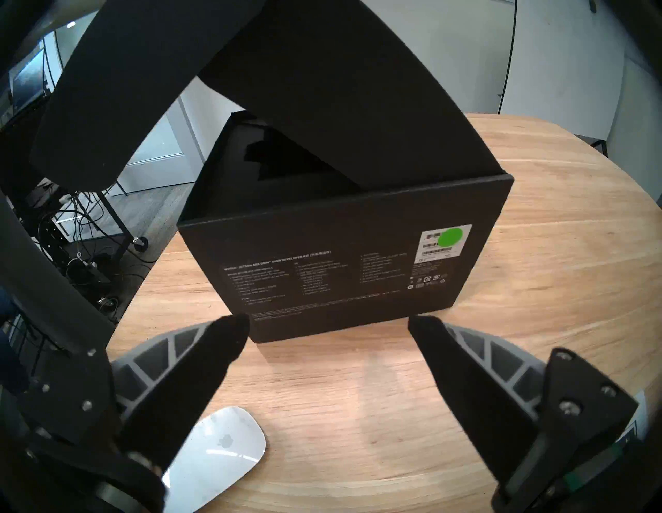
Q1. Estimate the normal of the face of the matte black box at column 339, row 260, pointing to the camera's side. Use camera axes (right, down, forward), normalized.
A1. (0.16, 0.72, -0.68)

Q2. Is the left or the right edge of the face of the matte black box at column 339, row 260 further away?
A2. right

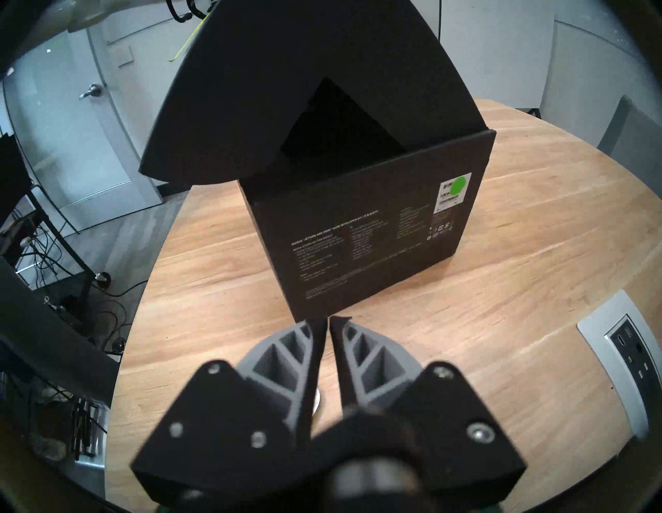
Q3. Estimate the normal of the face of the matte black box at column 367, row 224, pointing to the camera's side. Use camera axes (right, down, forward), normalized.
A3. (0.44, 0.64, -0.63)

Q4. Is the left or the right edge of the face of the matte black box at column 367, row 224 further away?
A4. right

